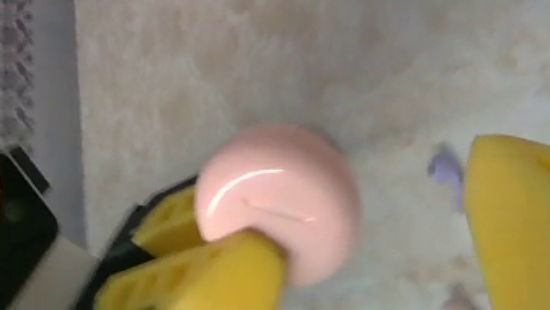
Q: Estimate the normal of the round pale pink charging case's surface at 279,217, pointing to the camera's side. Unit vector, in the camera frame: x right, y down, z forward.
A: x=-0.14, y=0.47, z=-0.87
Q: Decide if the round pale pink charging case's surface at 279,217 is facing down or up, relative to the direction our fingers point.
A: up
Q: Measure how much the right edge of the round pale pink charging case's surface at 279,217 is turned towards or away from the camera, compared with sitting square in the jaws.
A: towards the camera by 12 degrees
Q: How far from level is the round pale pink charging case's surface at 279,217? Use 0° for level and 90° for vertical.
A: 46 degrees
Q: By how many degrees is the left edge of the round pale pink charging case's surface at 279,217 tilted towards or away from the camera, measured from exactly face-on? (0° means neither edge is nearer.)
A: away from the camera by 9 degrees
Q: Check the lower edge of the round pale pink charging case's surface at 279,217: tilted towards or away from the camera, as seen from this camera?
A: away from the camera
